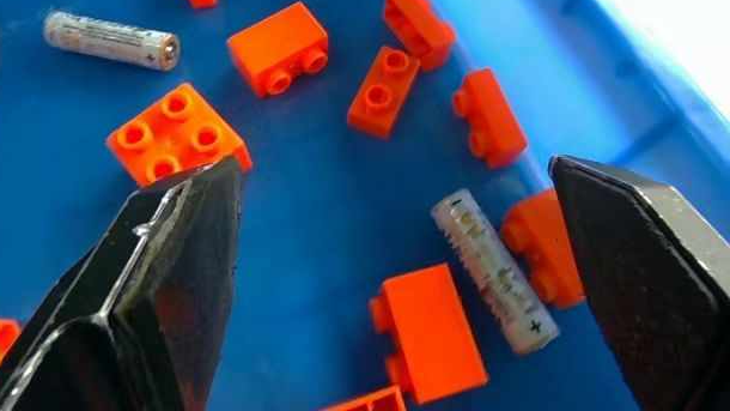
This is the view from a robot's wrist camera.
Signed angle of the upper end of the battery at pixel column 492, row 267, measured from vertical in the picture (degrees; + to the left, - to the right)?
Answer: 31
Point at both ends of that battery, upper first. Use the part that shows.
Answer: column 449, row 195 and column 540, row 347
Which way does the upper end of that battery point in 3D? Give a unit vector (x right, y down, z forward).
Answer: (-0.45, -0.86, 0.22)
